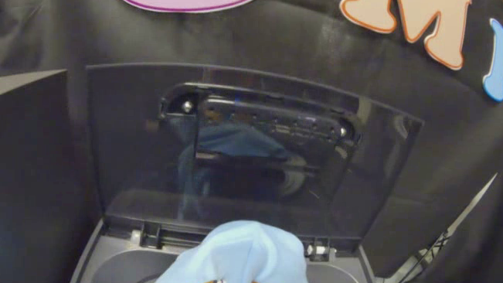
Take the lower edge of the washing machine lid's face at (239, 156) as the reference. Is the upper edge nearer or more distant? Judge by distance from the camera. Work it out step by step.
Normal (right, down, forward): [0.06, 0.40, -0.91]
Result: Nearer
